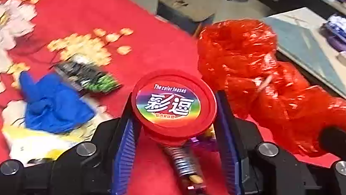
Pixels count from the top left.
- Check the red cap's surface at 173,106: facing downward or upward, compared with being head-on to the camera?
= Up
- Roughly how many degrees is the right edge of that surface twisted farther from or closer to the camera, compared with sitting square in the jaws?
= 5° farther
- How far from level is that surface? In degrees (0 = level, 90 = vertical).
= 13°
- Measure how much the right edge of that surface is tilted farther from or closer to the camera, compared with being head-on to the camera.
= 7° farther
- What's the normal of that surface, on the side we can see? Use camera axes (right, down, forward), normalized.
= x=0.09, y=-0.64, z=-0.77
